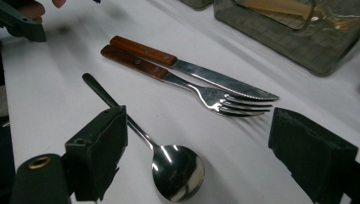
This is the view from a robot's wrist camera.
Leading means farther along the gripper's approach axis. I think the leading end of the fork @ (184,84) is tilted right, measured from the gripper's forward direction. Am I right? no
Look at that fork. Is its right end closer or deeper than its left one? closer
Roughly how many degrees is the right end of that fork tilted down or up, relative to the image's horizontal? down by 24 degrees
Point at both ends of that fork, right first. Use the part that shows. (264,121) and (102,47)
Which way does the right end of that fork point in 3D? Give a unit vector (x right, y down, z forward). [0.83, 0.42, -0.38]
